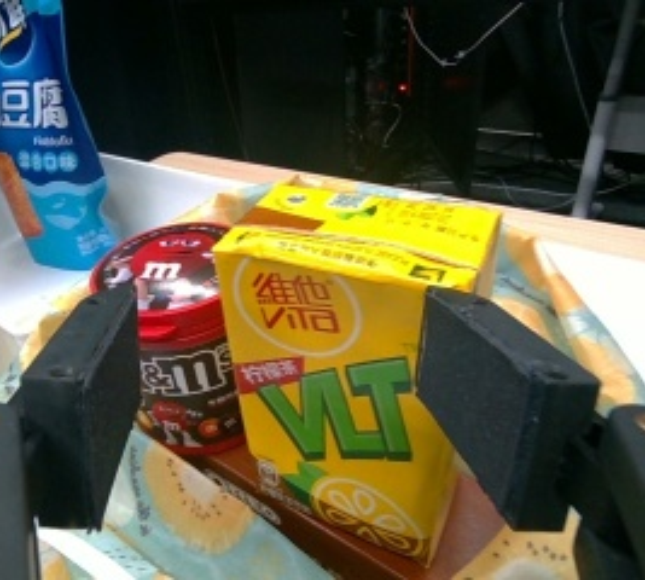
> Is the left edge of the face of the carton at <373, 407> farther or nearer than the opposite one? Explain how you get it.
Normal (right, down, forward): [-0.43, 0.50, -0.75]
Result: Farther.
